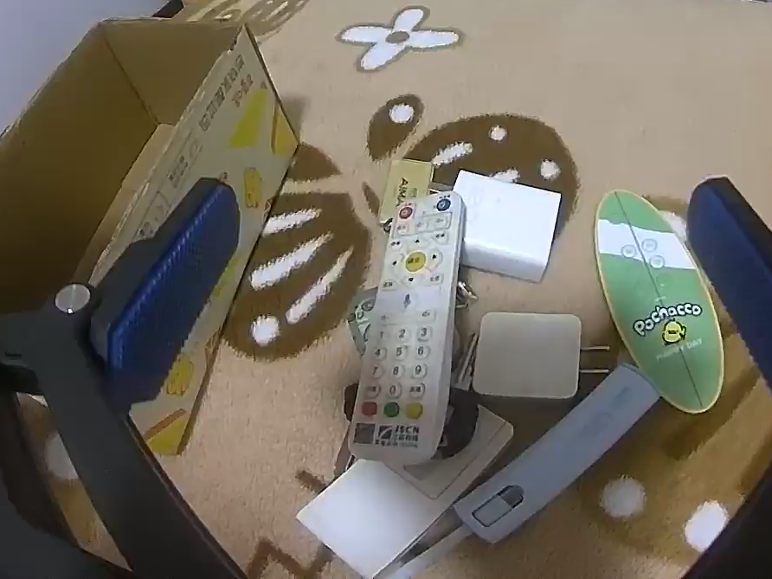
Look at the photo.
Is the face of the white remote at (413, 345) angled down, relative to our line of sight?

No.

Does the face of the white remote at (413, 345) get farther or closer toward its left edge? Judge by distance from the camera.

Farther.

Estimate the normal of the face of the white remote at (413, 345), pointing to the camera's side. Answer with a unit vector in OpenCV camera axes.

x=-0.52, y=-0.46, z=-0.72

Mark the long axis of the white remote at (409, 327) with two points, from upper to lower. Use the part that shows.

(430, 188) and (389, 464)

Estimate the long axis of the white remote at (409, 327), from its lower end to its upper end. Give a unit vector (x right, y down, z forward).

x=0.17, y=-0.88, z=0.44

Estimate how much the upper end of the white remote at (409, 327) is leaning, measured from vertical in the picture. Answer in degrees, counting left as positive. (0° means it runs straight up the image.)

-8

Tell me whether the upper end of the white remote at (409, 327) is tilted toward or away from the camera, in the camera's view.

Away.

